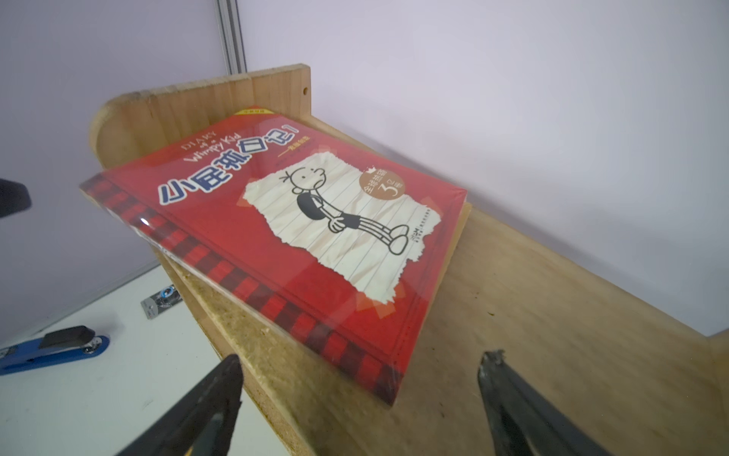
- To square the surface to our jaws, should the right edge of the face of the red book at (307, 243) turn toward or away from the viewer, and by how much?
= Turn it 7° toward the viewer.
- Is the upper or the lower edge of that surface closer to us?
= The lower edge.
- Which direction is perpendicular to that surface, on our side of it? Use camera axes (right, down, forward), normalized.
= (0.14, -0.69, -0.71)
